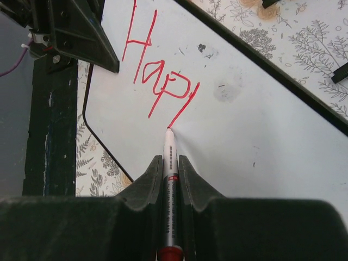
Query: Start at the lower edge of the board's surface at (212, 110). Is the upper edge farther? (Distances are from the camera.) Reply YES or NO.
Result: NO
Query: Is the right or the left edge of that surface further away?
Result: left
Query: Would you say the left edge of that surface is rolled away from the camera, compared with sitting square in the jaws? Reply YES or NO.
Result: YES
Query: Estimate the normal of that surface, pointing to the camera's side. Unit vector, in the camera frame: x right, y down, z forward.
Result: (-0.63, 0.30, -0.72)
